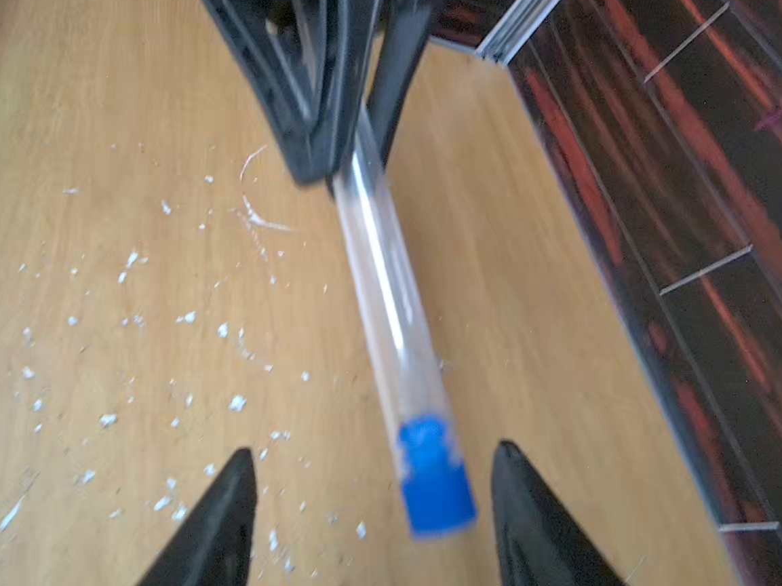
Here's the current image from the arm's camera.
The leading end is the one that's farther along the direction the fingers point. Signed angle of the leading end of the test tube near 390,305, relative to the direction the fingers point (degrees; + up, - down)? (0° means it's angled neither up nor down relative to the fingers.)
40
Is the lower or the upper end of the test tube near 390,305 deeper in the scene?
The upper end
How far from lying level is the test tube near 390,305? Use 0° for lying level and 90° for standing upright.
5°
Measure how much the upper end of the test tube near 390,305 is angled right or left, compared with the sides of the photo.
14° left
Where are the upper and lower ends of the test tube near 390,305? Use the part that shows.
343,114 and 446,533
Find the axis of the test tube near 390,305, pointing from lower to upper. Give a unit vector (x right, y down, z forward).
[-0.25, -0.94, 0.22]
